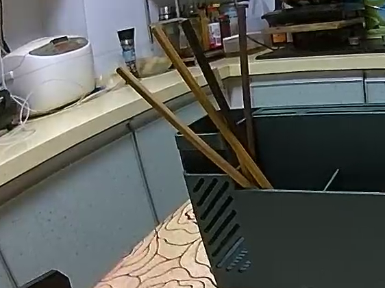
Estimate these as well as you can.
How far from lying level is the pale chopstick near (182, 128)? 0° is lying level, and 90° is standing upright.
54 deg.

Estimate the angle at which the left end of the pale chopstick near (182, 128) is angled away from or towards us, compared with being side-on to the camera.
Towards us by 5 deg.

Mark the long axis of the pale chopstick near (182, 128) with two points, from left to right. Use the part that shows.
(118, 67) and (249, 188)

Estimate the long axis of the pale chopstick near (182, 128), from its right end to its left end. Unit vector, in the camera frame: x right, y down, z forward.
[-0.75, -0.65, -0.12]

